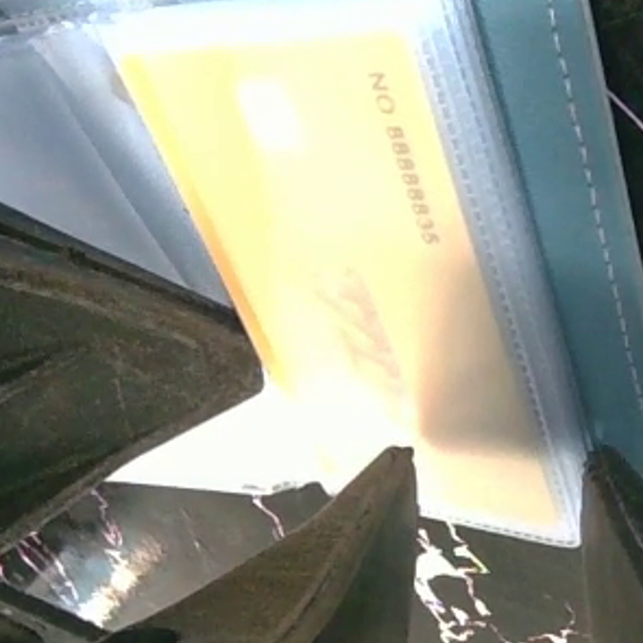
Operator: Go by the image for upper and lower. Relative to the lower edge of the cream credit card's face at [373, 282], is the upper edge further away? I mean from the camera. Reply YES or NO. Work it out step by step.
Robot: Normal (right, down, forward): [-0.53, 0.54, -0.66]
Result: NO
